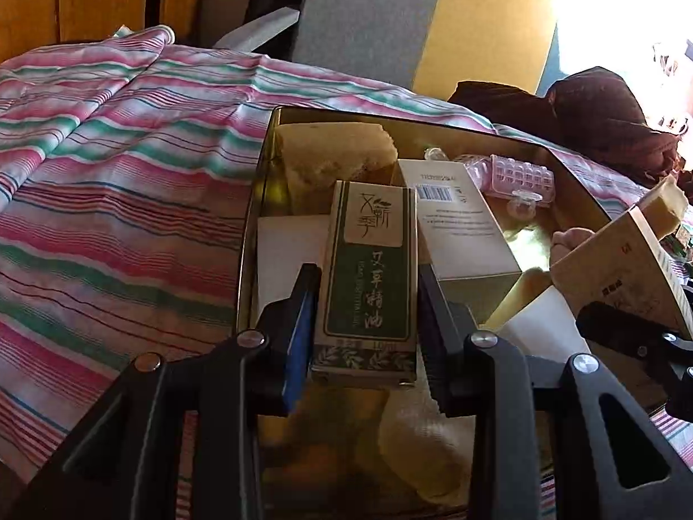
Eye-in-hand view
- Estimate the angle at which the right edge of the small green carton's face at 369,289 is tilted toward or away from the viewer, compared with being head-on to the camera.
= Away from the viewer by 5 deg
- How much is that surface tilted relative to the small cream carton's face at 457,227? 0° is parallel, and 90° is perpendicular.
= 16 deg
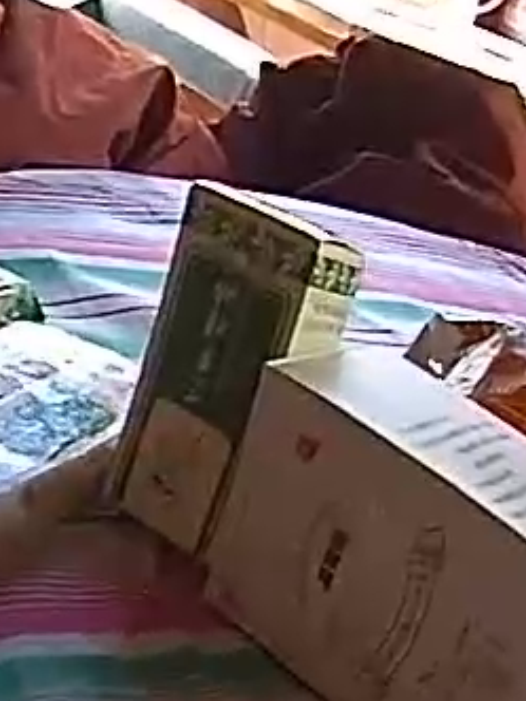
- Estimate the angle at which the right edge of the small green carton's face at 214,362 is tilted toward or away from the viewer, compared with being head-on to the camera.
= Toward the viewer by 31 deg
